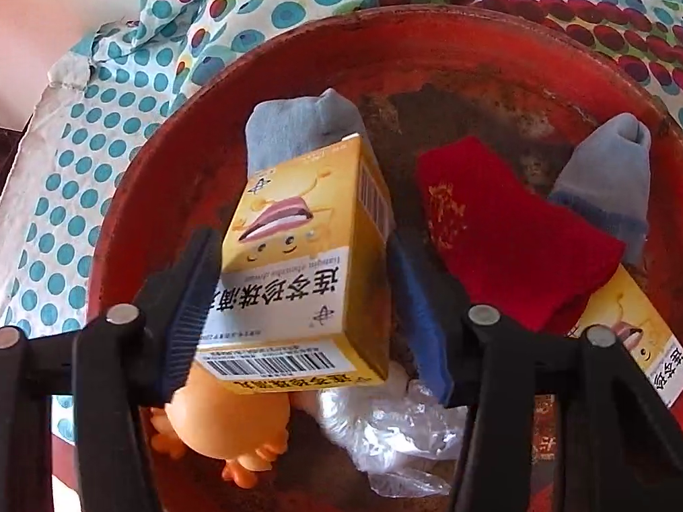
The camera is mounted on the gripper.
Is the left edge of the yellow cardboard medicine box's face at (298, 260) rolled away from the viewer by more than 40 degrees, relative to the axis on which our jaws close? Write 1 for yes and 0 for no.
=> 0
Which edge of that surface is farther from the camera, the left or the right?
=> left
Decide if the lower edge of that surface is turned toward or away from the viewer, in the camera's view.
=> toward
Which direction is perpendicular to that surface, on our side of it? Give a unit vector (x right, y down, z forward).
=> (-0.39, -0.54, -0.75)
